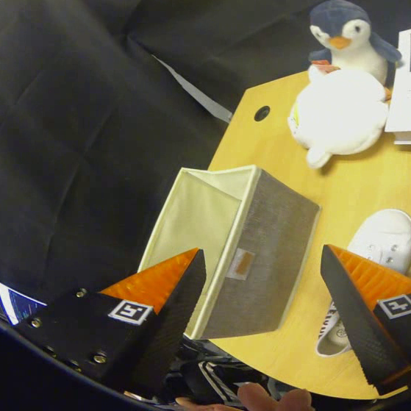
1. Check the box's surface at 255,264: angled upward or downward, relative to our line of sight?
Down
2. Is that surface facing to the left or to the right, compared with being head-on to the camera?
Right
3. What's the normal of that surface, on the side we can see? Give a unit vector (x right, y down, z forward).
x=0.60, y=0.13, z=-0.79
